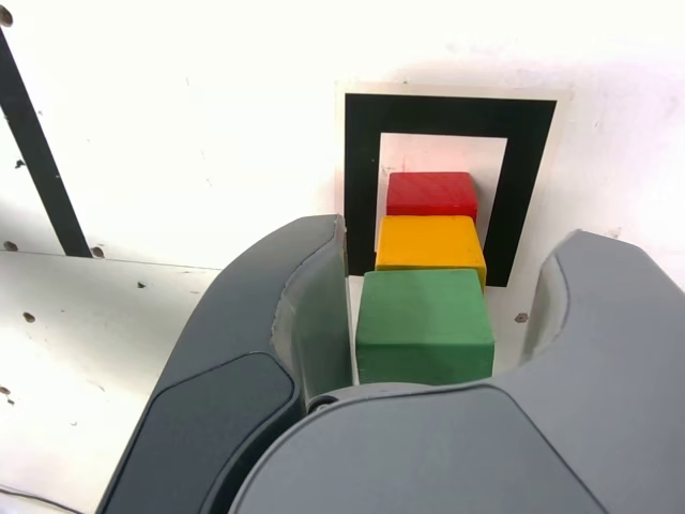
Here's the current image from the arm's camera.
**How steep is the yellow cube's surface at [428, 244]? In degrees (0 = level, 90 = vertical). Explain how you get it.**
Normal (right, down, forward): x=-0.08, y=-0.86, z=-0.50
Up: x=-0.13, y=0.54, z=-0.83
Result: 88 deg

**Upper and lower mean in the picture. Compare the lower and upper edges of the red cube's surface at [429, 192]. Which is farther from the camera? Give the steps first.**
Normal (right, down, forward): x=-0.07, y=-0.84, z=-0.54
Result: the upper edge

